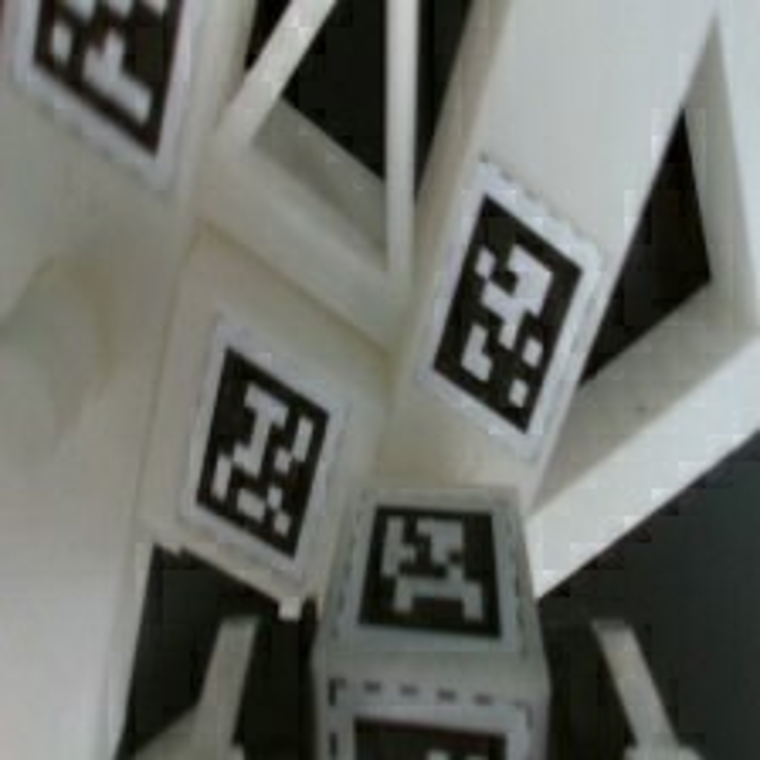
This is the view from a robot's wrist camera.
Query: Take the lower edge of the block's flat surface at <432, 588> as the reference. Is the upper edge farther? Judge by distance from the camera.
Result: yes
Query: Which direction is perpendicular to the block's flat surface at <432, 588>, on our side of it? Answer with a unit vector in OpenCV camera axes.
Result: (0.02, -0.89, -0.46)
